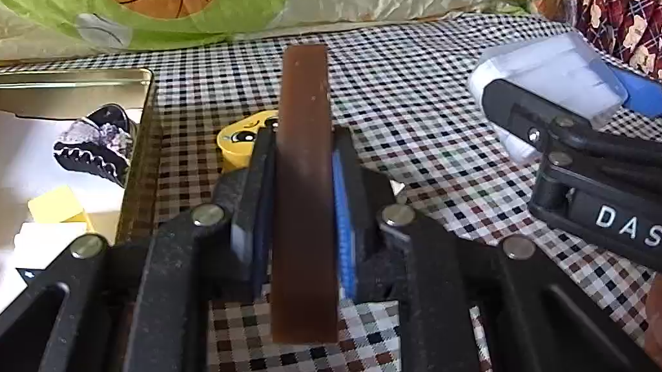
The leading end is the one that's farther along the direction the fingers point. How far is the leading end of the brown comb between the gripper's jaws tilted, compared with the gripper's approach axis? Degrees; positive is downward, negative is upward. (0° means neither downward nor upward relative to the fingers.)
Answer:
-28
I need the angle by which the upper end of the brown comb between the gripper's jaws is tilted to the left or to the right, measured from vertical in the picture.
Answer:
0°.
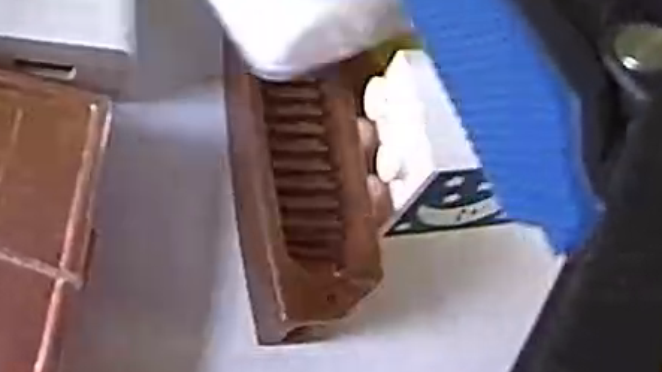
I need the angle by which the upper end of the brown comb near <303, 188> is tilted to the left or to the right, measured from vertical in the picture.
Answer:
8° to the left.
